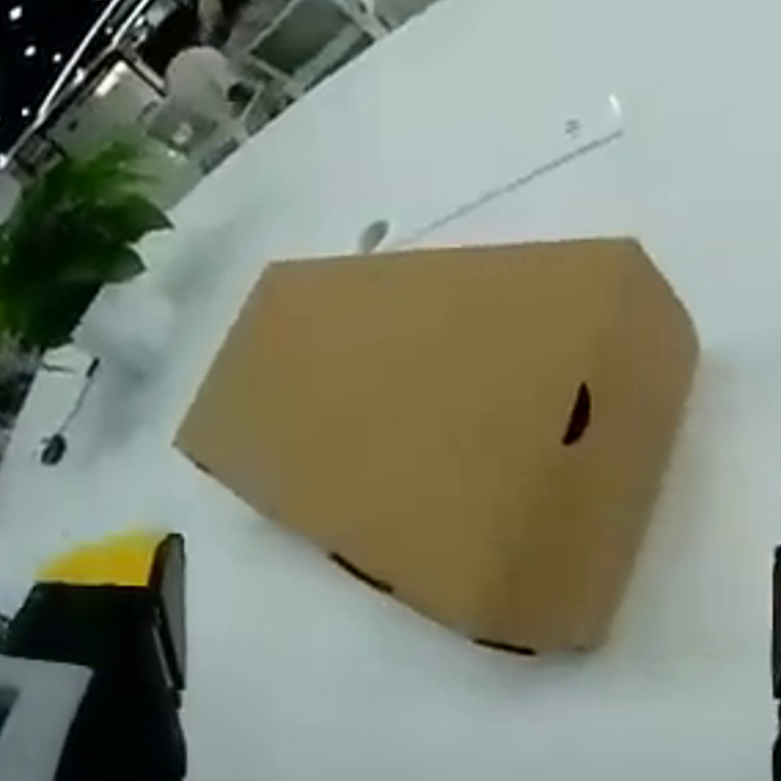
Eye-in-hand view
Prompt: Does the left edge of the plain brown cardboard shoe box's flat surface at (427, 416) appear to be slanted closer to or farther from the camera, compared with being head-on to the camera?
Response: Farther

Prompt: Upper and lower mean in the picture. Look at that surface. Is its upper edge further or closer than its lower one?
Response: Further

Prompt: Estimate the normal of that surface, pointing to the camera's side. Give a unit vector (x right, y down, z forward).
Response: x=-0.66, y=-0.46, z=-0.60

